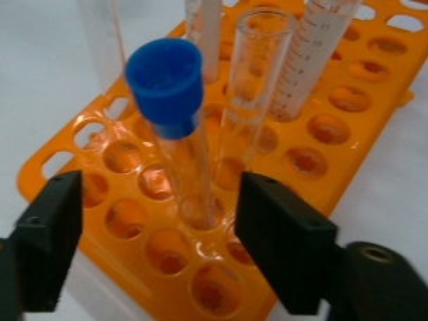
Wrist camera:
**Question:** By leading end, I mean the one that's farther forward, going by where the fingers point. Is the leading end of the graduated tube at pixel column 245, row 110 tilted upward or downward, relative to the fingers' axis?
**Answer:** Down

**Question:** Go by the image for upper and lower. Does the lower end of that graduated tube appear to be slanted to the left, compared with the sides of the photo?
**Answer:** Yep

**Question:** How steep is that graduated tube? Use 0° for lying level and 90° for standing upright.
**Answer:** 86°

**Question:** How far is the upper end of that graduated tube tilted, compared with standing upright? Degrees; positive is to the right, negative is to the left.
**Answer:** 0

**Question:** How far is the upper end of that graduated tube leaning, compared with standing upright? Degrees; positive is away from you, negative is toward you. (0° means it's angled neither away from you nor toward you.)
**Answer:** 4

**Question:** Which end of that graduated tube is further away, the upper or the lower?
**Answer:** Lower

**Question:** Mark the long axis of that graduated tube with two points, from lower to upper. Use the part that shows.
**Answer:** column 222, row 199 and column 271, row 8

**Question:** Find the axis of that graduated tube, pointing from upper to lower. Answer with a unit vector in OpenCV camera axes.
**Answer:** (-0.10, 0.58, 0.81)

